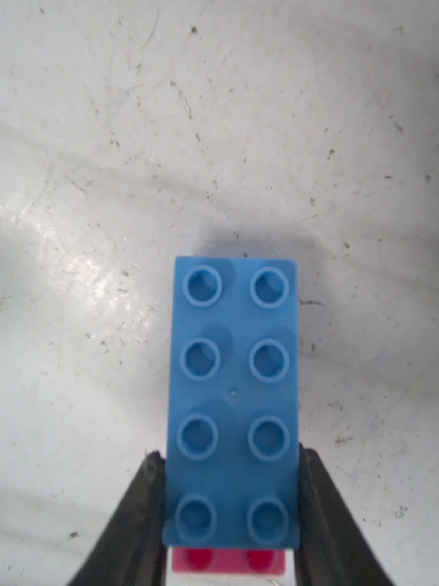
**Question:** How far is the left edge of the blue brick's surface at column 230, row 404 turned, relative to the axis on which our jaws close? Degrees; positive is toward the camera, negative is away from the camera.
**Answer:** 1

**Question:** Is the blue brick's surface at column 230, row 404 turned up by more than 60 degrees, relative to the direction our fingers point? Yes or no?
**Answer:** No.

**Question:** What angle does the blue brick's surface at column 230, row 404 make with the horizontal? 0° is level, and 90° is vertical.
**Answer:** 23 degrees.

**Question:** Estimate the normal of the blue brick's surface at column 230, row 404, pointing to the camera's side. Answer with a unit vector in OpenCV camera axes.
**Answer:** (-0.01, -0.13, -0.99)

